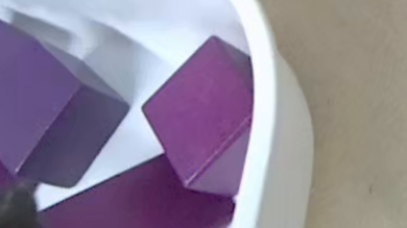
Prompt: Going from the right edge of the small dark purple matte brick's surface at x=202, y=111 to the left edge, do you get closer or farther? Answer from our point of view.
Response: Farther.

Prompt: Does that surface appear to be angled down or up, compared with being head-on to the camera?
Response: Up.

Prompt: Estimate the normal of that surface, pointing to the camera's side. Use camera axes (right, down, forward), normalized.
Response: (-0.48, -0.18, -0.86)

